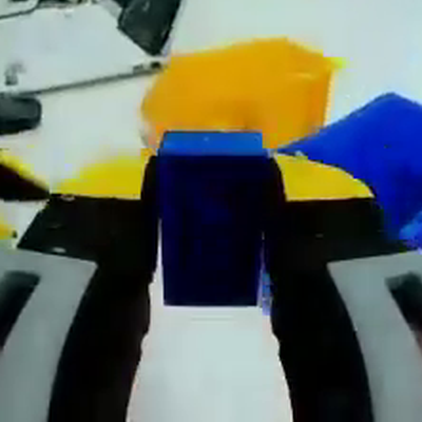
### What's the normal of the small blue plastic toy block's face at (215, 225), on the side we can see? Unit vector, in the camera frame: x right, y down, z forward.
(-0.01, 0.42, -0.91)

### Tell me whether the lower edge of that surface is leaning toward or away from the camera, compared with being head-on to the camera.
away

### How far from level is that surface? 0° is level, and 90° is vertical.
70°

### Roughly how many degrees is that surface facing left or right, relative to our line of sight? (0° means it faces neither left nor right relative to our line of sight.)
0°

